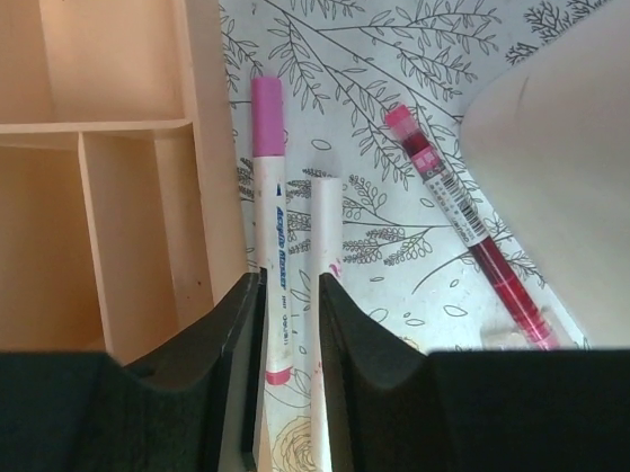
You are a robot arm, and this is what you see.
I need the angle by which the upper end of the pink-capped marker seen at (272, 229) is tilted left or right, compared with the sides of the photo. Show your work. Ends: upper (265, 77); lower (281, 384)
Result: Left by 3 deg.
